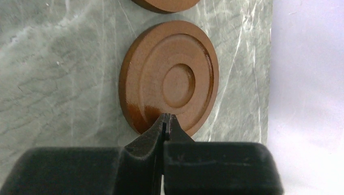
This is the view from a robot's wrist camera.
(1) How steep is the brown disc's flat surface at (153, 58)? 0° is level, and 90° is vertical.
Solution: 1°.
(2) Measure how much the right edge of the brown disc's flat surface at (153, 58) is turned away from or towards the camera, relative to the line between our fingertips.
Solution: 41° away from the camera.
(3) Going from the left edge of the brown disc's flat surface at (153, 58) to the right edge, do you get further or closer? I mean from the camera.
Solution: Further.
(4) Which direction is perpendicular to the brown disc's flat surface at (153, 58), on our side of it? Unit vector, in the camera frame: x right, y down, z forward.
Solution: x=0.64, y=0.21, z=-0.74
